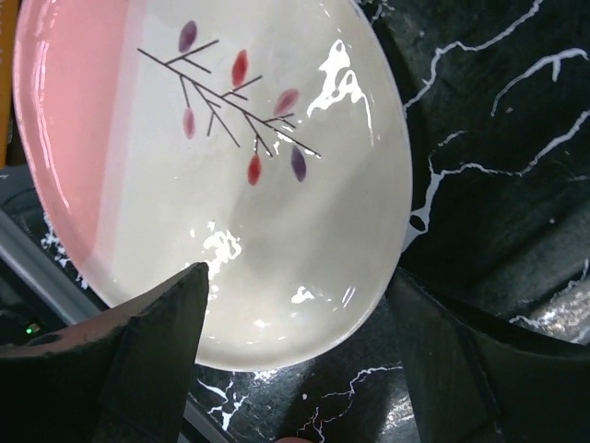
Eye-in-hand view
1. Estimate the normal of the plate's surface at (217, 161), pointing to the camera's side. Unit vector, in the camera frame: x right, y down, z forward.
(-0.40, 0.32, -0.86)
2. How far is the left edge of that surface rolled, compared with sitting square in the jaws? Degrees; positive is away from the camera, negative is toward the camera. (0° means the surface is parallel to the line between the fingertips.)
23
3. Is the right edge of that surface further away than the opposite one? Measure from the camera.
No
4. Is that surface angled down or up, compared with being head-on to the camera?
Down
